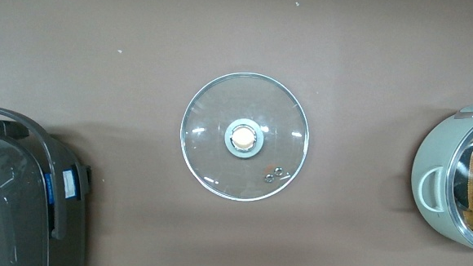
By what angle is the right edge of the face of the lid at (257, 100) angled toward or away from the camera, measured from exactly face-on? Toward by 1 deg
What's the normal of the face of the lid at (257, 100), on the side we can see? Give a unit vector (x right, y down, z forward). (-0.09, -0.04, -1.00)
